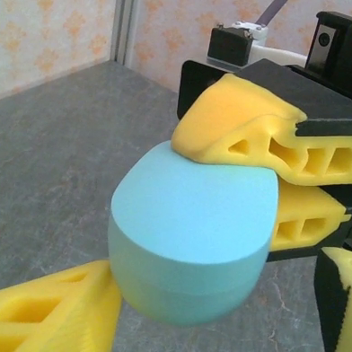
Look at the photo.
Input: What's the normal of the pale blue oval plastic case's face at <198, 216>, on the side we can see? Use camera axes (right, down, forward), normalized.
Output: [0.10, -0.79, -0.61]
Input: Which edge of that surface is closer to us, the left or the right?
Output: left
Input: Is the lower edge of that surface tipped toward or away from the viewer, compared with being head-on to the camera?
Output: toward
